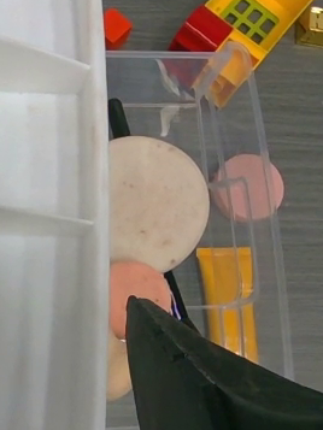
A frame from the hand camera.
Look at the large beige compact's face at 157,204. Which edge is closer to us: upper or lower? the lower edge
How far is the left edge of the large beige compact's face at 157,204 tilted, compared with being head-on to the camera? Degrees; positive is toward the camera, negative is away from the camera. 7
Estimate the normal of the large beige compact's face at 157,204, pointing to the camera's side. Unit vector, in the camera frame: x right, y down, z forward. x=0.12, y=-0.22, z=-0.97
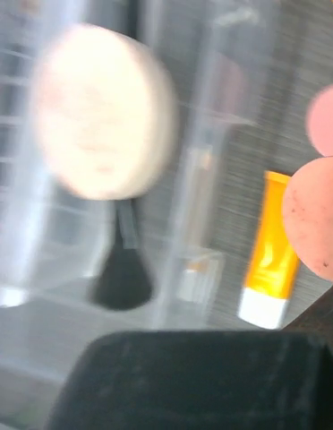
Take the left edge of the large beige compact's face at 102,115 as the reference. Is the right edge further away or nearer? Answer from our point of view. nearer
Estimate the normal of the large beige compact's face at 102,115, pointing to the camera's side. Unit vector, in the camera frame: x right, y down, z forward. x=-0.65, y=0.12, z=-0.75
